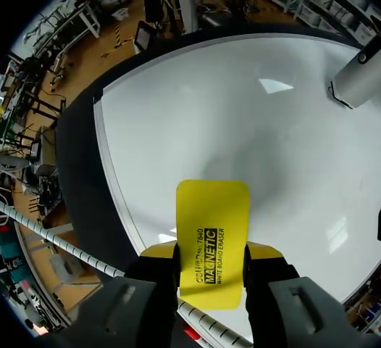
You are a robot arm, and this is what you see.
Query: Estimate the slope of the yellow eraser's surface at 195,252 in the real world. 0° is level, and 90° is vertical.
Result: 4 deg
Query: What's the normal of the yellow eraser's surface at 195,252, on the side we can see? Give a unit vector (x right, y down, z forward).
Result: (-0.12, -0.12, -0.99)
